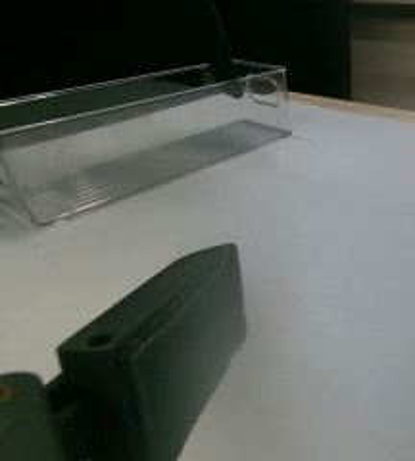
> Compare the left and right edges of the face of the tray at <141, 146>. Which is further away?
right
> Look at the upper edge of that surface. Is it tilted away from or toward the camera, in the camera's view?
toward
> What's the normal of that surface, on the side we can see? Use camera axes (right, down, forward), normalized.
x=0.52, y=0.35, z=-0.78
